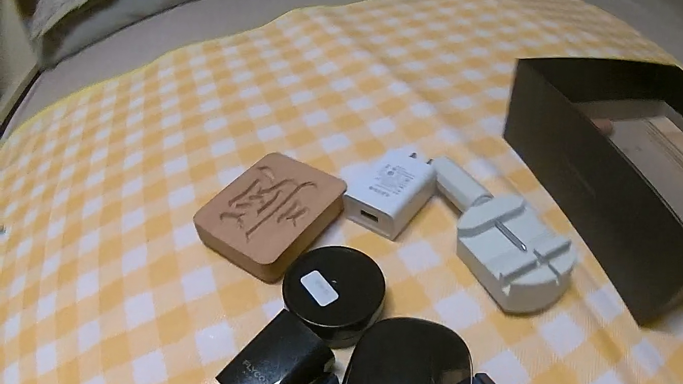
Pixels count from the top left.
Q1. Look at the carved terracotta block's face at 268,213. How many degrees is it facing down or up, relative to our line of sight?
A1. Up by 44 degrees.

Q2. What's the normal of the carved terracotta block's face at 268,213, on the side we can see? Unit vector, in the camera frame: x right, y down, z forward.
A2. (-0.01, -0.73, -0.69)

